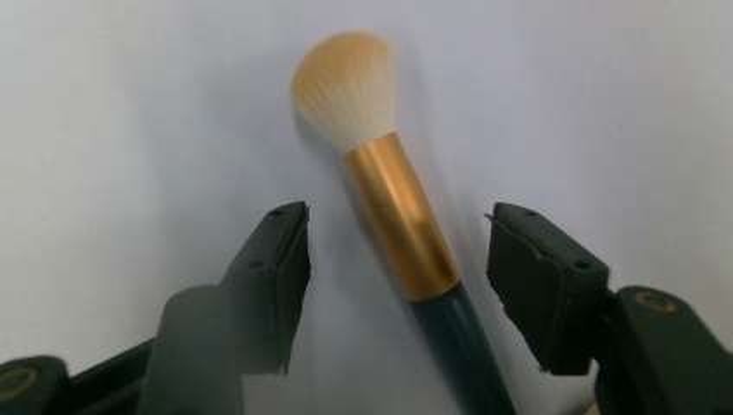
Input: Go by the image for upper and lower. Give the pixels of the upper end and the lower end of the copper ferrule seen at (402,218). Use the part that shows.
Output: (366,144) and (439,295)
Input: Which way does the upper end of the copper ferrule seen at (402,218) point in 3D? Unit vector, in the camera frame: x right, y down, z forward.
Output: (-0.44, -0.89, -0.13)
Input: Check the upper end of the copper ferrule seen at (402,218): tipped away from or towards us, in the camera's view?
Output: towards
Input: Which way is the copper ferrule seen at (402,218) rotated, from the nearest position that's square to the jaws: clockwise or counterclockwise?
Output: CCW
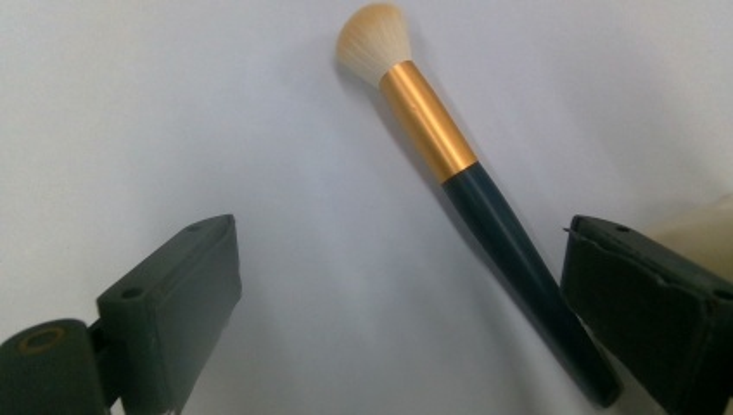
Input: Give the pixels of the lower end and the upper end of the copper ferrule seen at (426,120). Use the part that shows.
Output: (460,172) and (392,67)
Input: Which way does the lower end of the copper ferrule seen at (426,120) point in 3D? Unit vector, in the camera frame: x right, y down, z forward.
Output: (0.52, 0.85, -0.08)
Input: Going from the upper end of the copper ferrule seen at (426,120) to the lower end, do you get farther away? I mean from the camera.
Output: no
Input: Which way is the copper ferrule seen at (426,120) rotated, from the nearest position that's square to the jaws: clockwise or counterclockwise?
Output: CCW
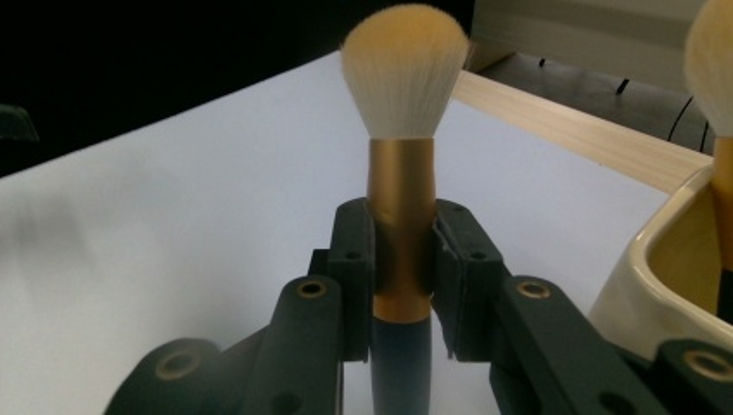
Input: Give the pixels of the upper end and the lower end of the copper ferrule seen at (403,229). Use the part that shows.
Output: (401,139) and (405,323)
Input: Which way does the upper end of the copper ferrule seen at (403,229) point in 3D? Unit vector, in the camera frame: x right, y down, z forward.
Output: (-0.04, -0.98, -0.21)
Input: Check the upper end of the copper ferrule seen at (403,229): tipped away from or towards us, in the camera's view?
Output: towards
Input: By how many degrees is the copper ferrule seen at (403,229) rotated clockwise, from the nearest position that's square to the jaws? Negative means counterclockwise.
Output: -3
